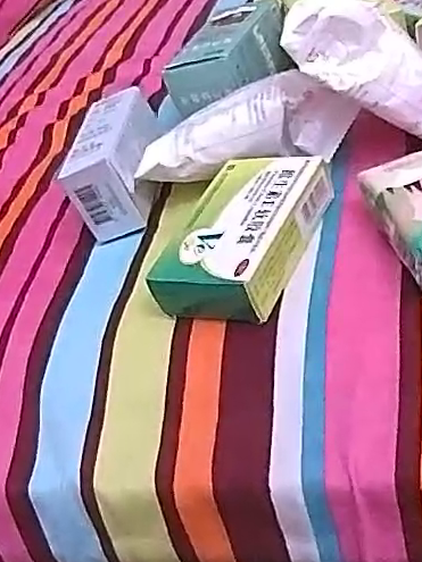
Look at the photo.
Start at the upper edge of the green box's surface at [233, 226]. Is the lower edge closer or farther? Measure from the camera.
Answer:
Closer.
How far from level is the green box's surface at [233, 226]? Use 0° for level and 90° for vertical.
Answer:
1 degree.
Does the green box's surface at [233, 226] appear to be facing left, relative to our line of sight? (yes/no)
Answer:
Yes.
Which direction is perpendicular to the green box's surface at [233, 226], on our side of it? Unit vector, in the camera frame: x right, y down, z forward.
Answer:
[-0.38, -0.70, -0.60]
